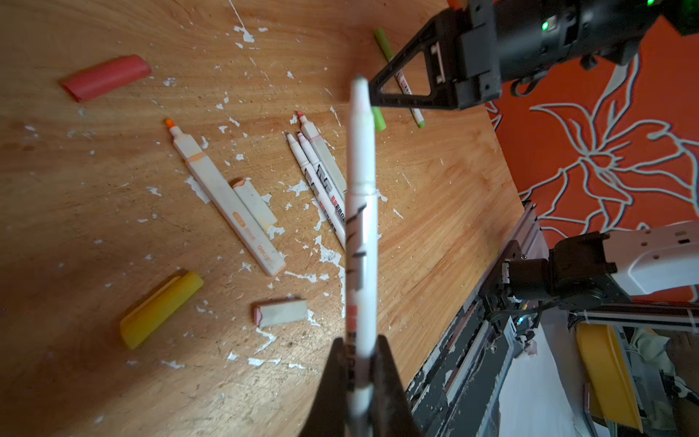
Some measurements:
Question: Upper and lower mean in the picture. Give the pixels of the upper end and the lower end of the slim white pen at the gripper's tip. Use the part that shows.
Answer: (362, 76) and (360, 435)

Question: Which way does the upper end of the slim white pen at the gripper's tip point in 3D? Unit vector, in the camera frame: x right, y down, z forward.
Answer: [0.01, -1.00, -0.02]

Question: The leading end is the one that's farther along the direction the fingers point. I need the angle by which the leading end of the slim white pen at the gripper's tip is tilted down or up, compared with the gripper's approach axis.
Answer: Up by 63 degrees.

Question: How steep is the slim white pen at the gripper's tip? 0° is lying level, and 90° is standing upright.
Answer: 13 degrees.

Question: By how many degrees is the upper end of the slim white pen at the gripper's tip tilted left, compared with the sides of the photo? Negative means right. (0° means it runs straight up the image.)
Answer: 0

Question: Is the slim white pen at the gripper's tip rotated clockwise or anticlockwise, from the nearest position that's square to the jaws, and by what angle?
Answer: Clockwise by 1 degree.

